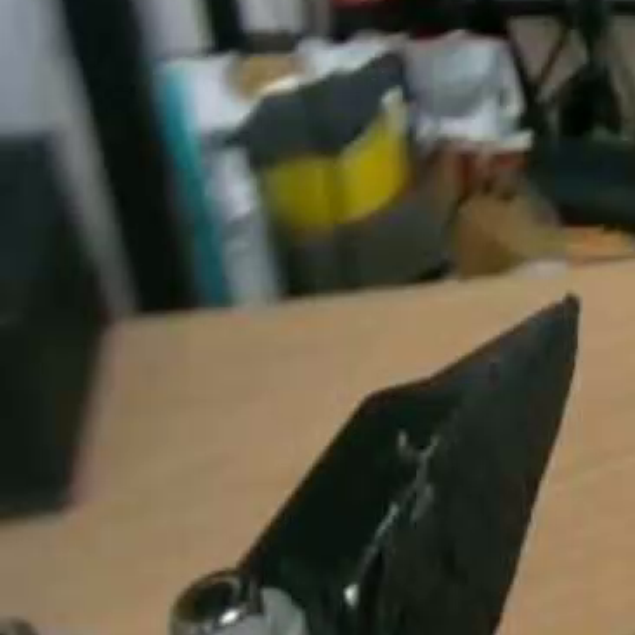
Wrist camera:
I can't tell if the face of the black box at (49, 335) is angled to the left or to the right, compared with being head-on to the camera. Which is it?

right

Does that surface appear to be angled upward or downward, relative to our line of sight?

up

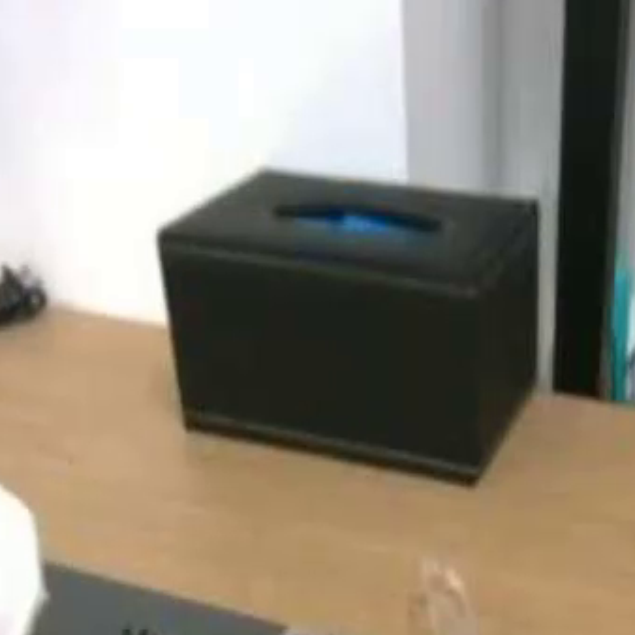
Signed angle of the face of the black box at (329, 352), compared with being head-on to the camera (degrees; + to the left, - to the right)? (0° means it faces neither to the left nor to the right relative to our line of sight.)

29

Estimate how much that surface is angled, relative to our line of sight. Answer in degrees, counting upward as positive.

-24

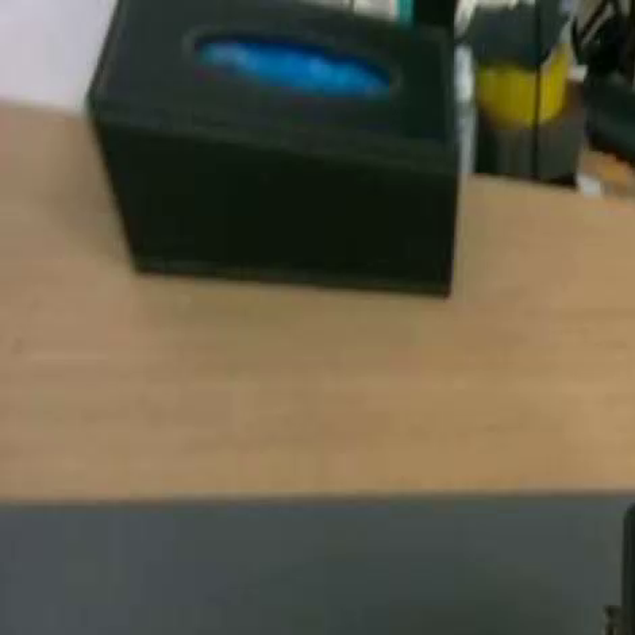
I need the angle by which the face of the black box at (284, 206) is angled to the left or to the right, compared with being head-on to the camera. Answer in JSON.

{"direction": "left", "degrees": 8}

